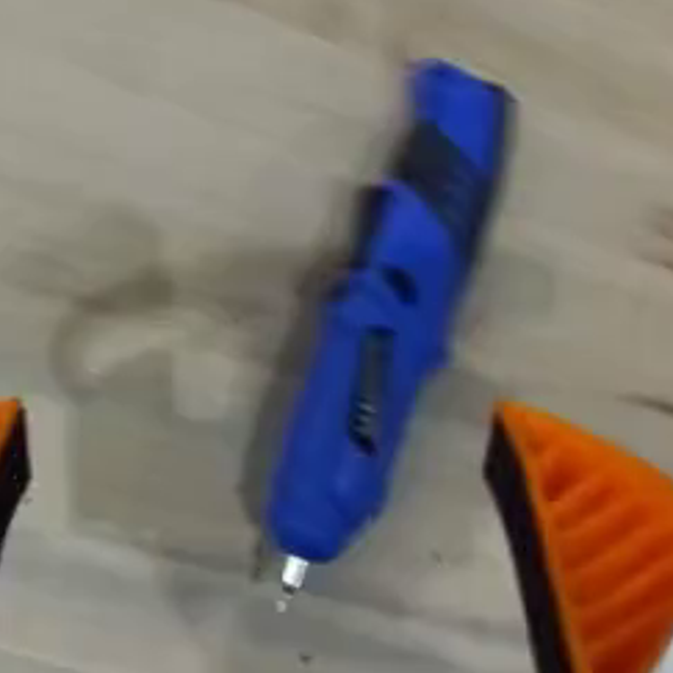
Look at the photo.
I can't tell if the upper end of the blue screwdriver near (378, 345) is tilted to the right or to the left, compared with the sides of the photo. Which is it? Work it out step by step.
Ends: upper (479, 72); lower (281, 608)
Result: Right.
